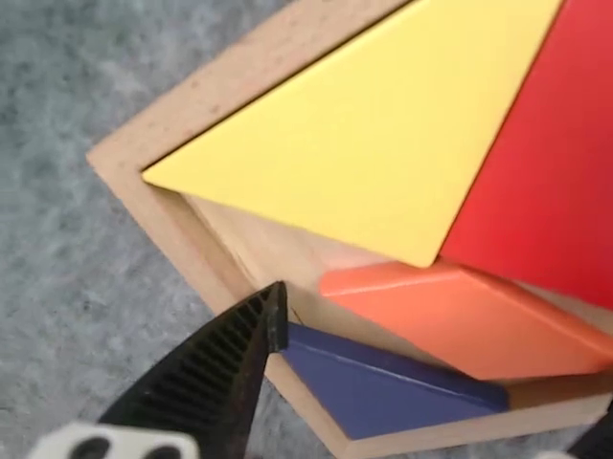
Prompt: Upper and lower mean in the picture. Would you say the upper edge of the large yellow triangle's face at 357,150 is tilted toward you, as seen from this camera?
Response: Yes

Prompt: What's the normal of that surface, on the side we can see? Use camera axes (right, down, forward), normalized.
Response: x=-0.23, y=0.51, z=-0.83

